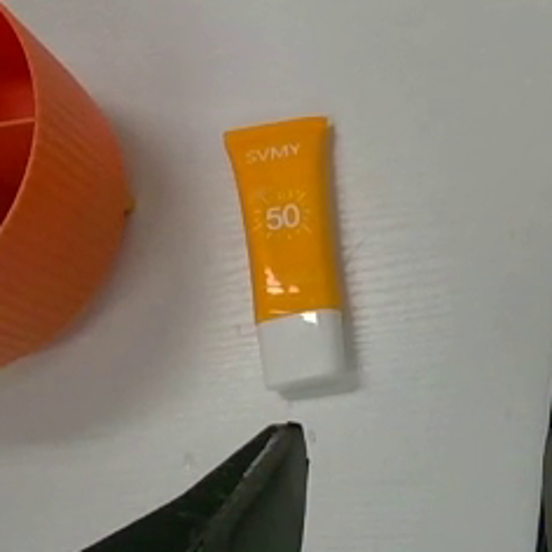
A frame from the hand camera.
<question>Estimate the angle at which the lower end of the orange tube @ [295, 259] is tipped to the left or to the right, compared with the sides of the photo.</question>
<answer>9 degrees right.</answer>
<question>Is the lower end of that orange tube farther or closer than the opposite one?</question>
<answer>Closer.</answer>
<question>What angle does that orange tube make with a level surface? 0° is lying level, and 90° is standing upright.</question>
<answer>1 degree.</answer>
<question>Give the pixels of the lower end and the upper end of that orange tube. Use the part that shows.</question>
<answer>[316, 394] and [275, 120]</answer>
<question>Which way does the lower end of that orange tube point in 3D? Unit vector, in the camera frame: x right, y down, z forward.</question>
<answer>[0.13, 0.94, -0.30]</answer>
